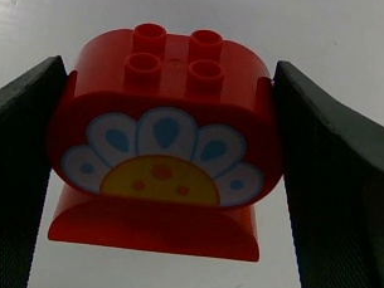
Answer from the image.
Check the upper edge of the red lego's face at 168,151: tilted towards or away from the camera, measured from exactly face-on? Towards
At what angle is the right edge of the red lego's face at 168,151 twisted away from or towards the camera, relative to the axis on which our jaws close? 2 degrees towards
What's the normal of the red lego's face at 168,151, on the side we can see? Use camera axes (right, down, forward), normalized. x=-0.04, y=0.72, z=-0.70
